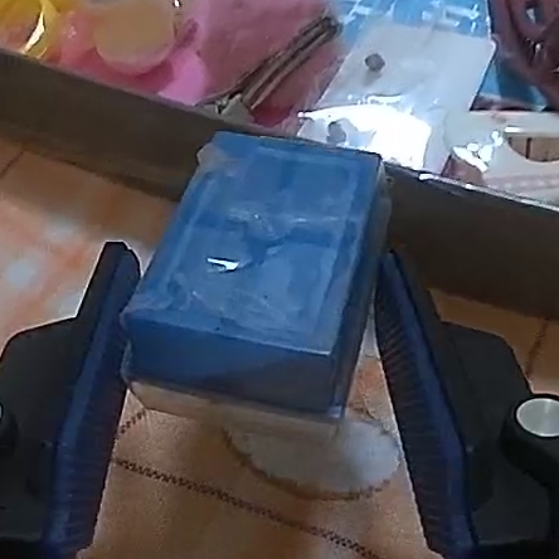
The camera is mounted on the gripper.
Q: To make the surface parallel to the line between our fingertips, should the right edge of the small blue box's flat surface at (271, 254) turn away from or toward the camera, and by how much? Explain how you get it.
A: Normal (right, down, forward): (-0.07, -0.61, -0.79)
Line between the fingertips: (1.00, 0.00, 0.03)
Result: Turn it away from the camera by 5 deg.
